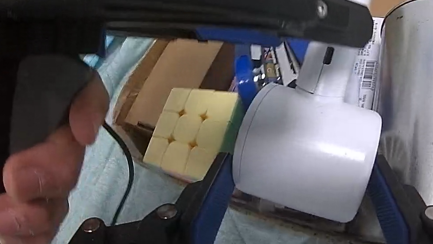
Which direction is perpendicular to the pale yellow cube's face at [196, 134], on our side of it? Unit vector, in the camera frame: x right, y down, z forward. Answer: [-0.48, -0.45, -0.76]
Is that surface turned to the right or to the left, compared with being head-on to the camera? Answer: To the left.
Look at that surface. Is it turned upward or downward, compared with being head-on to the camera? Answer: Upward.
